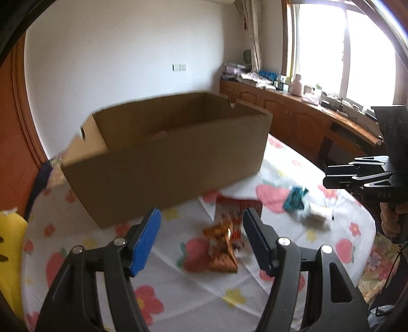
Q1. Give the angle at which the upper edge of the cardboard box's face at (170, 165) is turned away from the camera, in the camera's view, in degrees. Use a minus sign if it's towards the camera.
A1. -36

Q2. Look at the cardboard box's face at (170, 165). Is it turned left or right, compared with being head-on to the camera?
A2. right

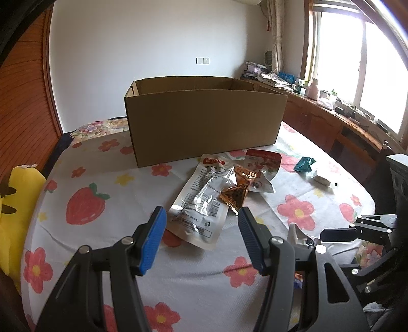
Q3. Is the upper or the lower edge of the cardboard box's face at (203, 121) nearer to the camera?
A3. the upper edge

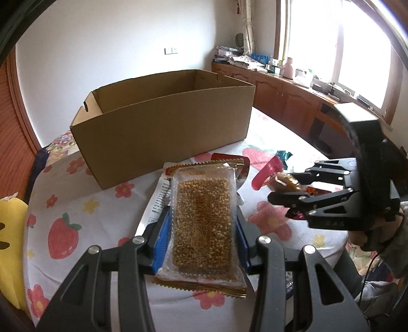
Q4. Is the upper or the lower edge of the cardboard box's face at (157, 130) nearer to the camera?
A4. the upper edge

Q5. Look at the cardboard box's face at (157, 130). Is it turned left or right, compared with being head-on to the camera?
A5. right

